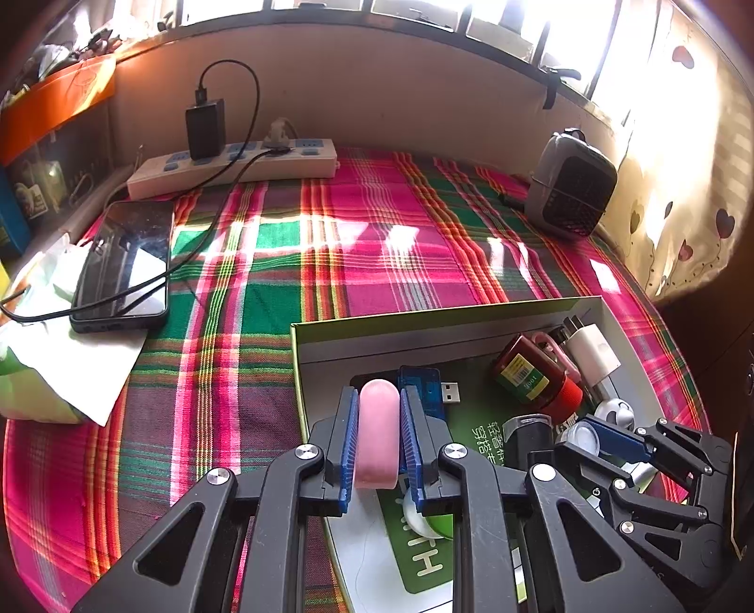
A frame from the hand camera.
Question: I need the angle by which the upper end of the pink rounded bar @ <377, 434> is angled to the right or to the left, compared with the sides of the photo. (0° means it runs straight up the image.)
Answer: 3° to the right

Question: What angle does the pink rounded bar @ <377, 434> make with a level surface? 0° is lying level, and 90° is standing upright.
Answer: 7°

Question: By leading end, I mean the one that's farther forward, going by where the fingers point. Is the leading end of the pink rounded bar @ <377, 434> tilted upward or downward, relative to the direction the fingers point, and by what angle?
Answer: 43° upward

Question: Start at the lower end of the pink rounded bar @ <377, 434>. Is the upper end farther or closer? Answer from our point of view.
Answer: farther

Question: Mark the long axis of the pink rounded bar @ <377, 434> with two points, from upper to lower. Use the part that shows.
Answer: <380, 379> and <375, 489>

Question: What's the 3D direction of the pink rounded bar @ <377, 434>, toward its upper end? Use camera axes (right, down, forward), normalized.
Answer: (0.05, -0.83, 0.56)

